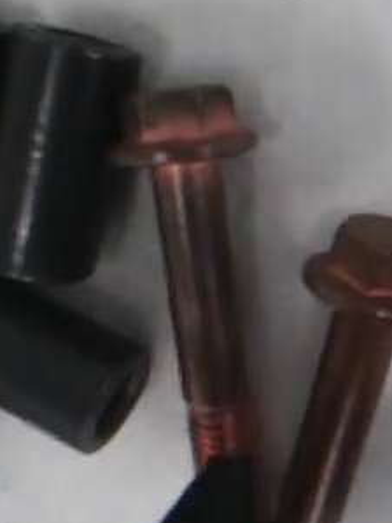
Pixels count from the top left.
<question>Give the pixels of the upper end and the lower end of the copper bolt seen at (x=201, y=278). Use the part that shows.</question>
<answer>(x=173, y=90) and (x=228, y=463)</answer>
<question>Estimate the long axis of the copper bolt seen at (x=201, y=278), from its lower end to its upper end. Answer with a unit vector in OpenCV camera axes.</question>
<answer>x=-0.14, y=-0.96, z=-0.24</answer>
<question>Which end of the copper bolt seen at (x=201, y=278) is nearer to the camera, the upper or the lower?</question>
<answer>the upper end</answer>
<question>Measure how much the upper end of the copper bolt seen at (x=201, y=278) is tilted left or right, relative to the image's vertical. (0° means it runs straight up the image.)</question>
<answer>8 deg left</answer>
